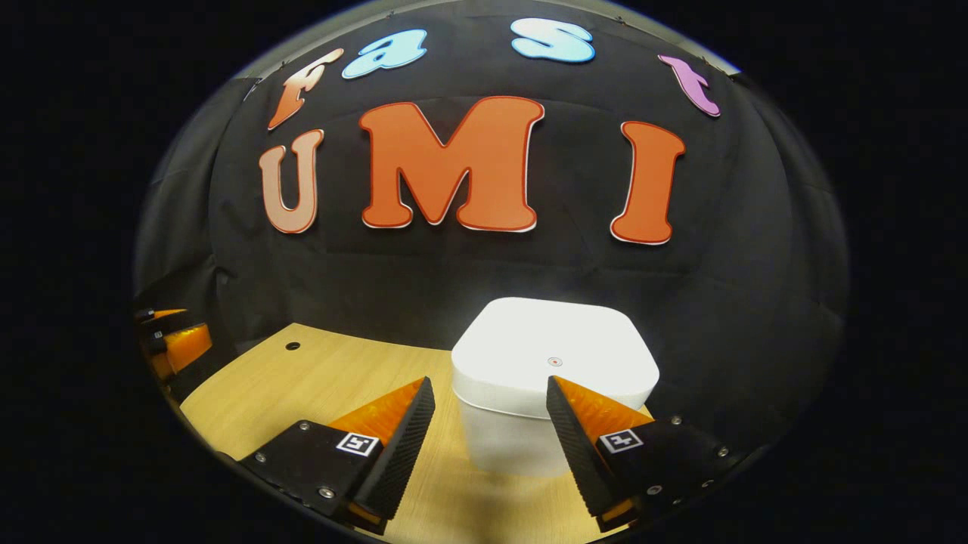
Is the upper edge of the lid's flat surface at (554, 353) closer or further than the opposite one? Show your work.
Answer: Normal (right, down, forward): (0.05, -0.96, -0.27)
Result: further
